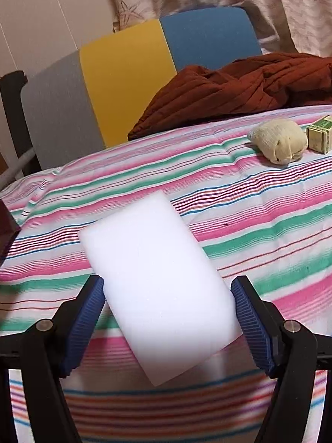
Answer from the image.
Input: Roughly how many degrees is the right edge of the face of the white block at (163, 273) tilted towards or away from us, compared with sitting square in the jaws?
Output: towards us by 2°
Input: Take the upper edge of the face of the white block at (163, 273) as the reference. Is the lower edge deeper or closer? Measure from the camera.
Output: closer
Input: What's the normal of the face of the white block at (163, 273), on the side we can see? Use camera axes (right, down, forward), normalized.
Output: x=-0.03, y=-0.52, z=-0.85
